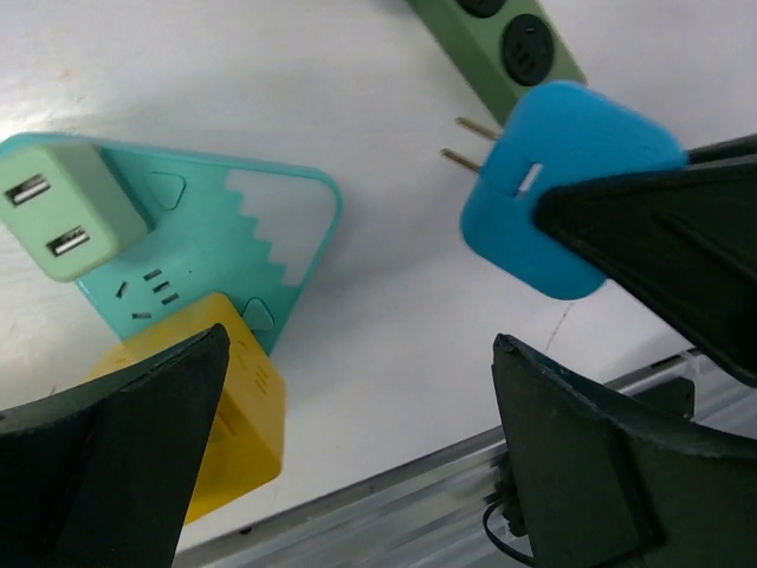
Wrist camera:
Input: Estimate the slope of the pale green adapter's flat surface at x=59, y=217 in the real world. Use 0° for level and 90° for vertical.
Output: 13°
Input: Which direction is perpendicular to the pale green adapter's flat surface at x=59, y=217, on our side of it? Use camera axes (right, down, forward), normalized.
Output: (0.21, 0.32, -0.92)
